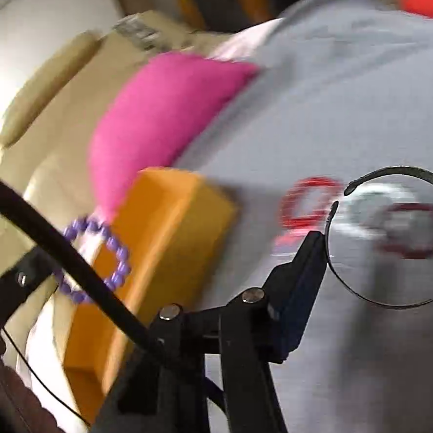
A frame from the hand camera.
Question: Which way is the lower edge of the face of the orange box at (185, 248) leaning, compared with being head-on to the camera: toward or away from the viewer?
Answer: away from the viewer

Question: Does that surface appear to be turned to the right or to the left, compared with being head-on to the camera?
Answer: to the right

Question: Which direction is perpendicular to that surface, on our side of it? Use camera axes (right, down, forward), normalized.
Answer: (0.54, 0.12, -0.83)

